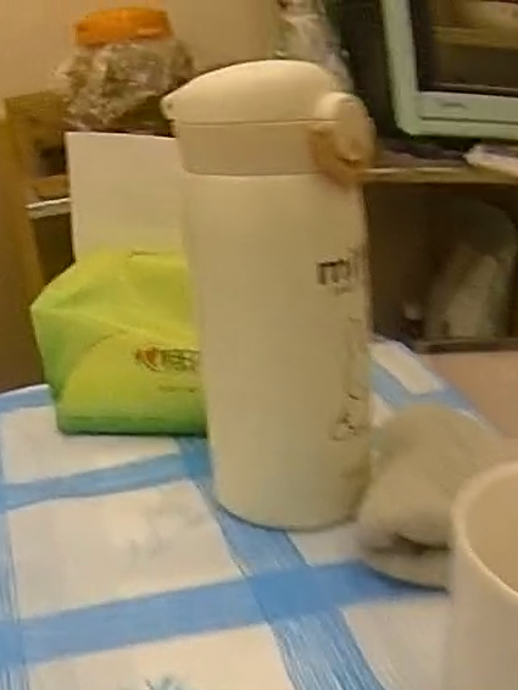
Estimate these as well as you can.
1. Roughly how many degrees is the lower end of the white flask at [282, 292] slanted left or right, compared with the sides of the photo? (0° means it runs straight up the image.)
Right by 1°.
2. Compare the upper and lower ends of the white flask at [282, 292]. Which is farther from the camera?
Lower.
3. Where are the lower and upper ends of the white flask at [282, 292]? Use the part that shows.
[281, 530] and [272, 59]
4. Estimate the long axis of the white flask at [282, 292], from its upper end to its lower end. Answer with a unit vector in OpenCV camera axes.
(0.00, 0.94, 0.35)
